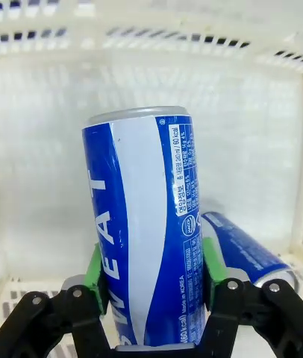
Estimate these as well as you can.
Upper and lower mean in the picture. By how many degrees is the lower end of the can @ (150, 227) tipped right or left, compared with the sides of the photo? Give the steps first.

Ends: lower (164, 347); upper (135, 108)
Result: 7 degrees right

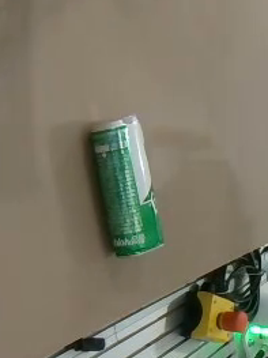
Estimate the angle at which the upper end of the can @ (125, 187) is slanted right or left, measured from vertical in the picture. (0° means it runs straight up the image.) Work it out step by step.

Ends: upper (113, 119); lower (140, 254)
Result: 11 degrees left

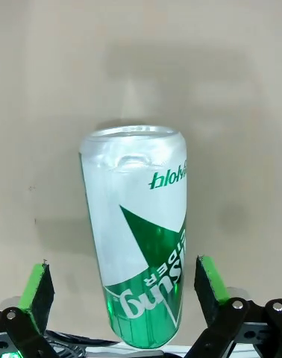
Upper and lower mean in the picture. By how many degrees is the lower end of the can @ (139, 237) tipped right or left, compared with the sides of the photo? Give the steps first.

Ends: lower (149, 348); upper (129, 126)
Result: 5 degrees right

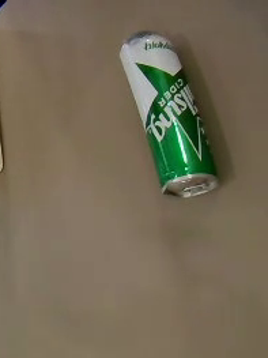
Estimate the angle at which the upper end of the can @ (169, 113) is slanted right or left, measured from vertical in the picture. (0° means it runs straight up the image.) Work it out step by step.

Ends: upper (137, 33); lower (193, 196)
Result: 19 degrees left

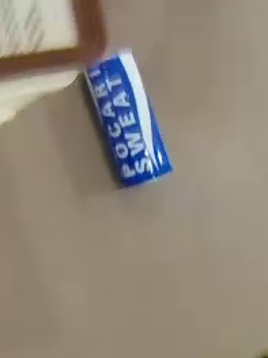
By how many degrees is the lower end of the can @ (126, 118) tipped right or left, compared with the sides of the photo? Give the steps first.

Ends: lower (146, 182); upper (107, 54)
Result: 17 degrees right

